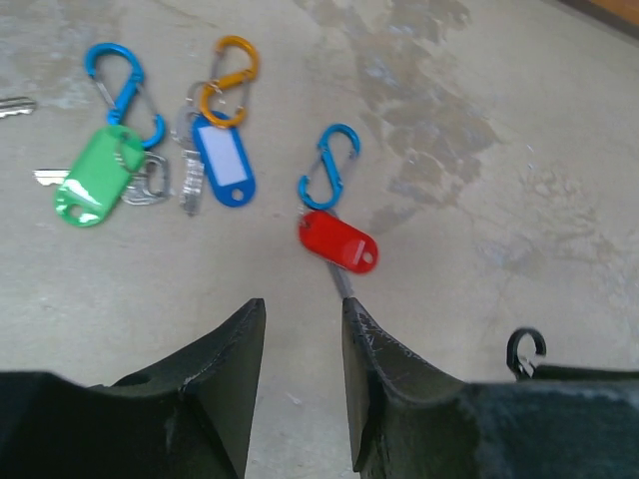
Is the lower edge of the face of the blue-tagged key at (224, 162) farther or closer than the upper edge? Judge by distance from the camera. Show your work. Normal (right, down, forward): x=0.40, y=-0.10, z=-0.91
Result: closer
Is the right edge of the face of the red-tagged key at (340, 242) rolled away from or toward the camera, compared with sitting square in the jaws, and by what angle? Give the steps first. Normal (right, down, forward): x=0.38, y=-0.05, z=-0.92
Line between the fingertips: x=1.00, y=0.00, z=0.00
Result: away by 23 degrees
